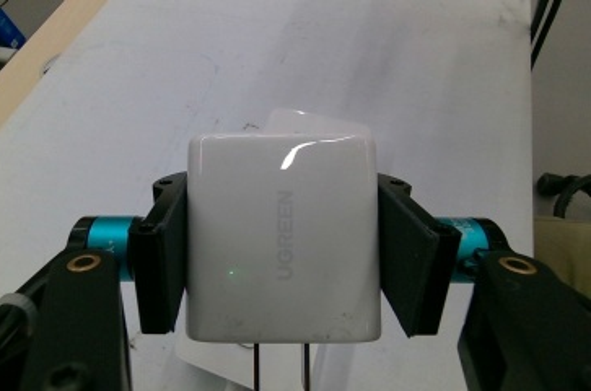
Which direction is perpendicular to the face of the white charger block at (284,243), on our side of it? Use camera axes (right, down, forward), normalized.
(0.11, -0.08, -0.99)
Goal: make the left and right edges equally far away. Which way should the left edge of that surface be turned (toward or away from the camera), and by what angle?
turn it away from the camera by 4°
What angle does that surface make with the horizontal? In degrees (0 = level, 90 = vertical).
24°
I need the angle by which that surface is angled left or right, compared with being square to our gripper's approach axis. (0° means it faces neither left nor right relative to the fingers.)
left by 2°
